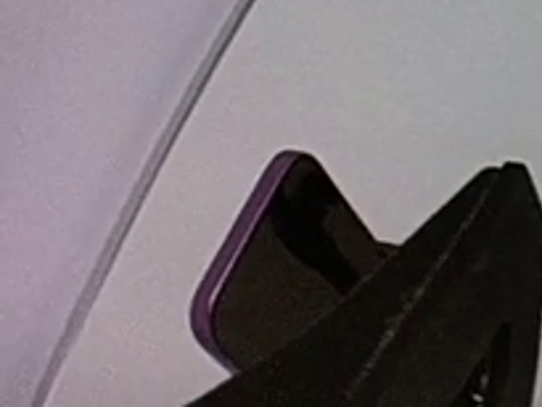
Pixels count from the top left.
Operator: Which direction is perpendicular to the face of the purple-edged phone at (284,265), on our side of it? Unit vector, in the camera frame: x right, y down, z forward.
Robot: [0.74, 0.14, -0.66]
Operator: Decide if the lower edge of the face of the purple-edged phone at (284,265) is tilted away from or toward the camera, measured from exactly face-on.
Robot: Away
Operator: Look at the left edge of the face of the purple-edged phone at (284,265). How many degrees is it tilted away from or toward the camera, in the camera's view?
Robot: Toward by 50°
